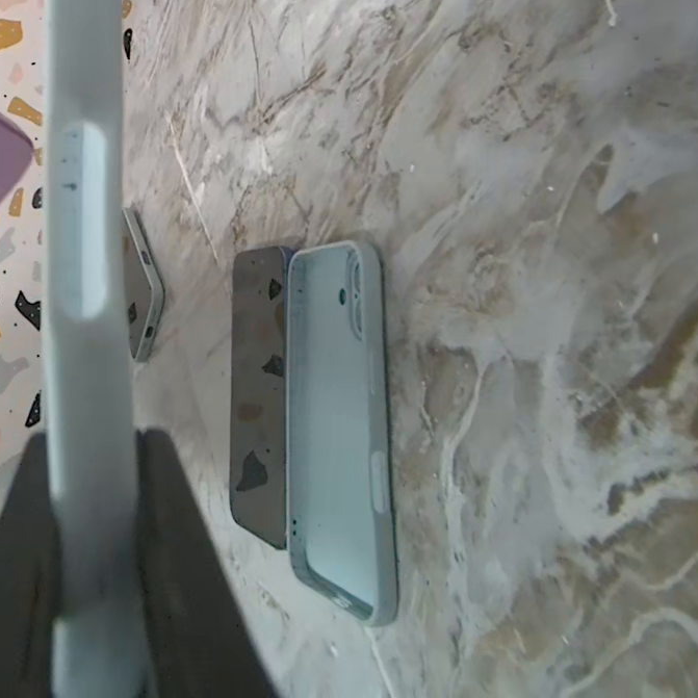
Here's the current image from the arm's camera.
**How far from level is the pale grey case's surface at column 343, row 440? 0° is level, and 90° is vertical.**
3 degrees

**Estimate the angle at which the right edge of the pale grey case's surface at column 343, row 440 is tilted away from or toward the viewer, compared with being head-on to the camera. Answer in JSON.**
{"direction": "toward", "degrees": 60}

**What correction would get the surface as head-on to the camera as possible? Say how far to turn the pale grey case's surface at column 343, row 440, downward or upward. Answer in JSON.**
{"turn": "down", "degrees": 2}

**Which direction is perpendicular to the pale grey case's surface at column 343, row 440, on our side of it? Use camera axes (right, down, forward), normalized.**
x=-0.86, y=-0.05, z=-0.51

